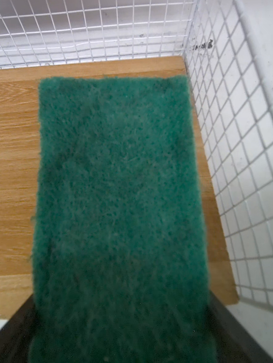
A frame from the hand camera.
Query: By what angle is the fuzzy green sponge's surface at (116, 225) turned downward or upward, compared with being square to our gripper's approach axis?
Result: 41° up
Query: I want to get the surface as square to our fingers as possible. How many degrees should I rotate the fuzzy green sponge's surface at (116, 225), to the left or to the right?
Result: 0°
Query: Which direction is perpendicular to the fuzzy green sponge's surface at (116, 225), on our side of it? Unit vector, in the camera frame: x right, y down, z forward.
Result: x=0.07, y=-0.22, z=-0.97
